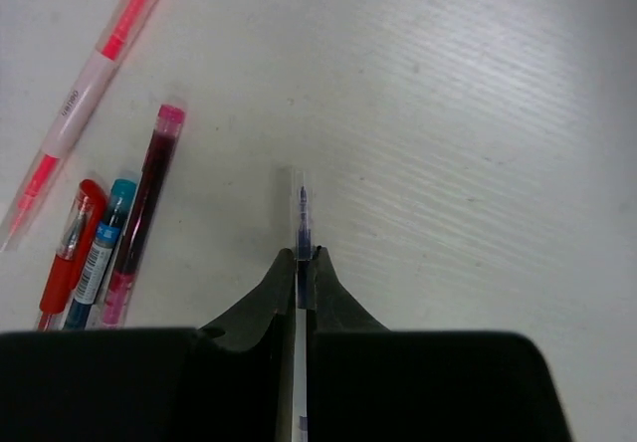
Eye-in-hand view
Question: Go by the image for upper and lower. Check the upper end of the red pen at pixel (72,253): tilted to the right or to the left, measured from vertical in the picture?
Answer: To the right

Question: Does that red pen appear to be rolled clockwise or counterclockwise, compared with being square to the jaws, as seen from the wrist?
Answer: Clockwise

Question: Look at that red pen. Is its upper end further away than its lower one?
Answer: No

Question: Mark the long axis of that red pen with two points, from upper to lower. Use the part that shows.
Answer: (98,182) and (43,330)

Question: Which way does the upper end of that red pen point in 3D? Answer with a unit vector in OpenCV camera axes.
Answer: [0.44, -0.87, -0.22]

